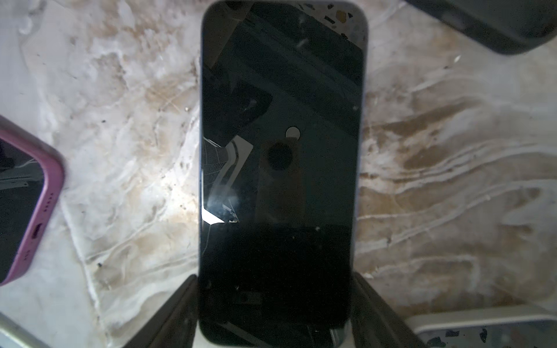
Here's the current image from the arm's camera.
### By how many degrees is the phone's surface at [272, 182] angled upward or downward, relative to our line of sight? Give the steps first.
Normal (right, down, forward): (-0.01, 0.05, -1.00)
Result: 5° downward.

